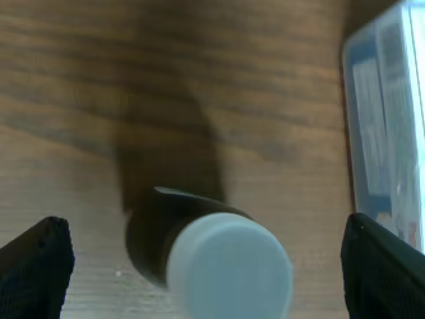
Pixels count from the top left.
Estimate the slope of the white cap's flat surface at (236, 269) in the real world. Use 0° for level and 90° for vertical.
1°
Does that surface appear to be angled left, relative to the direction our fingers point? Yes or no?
No
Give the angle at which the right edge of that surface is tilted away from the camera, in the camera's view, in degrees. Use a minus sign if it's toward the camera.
17
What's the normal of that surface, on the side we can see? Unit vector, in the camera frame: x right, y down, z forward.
[0.23, -0.03, -0.97]
